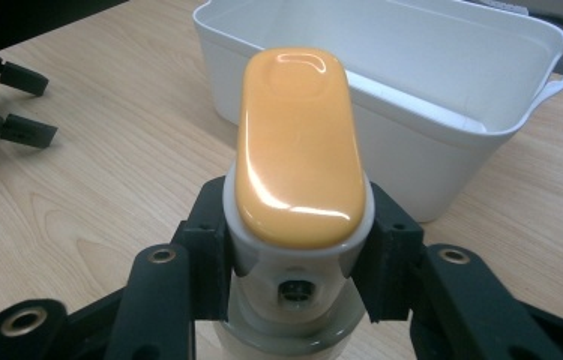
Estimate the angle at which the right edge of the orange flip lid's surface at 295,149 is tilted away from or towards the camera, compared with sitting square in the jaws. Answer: 0°.
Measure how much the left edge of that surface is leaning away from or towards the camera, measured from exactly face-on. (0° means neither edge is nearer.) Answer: Towards the camera by 8°.
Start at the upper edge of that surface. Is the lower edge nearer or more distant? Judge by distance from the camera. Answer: Nearer.
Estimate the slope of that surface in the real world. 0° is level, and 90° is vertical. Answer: 8°.
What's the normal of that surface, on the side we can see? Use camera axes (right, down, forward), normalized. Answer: x=0.07, y=-0.53, z=-0.84
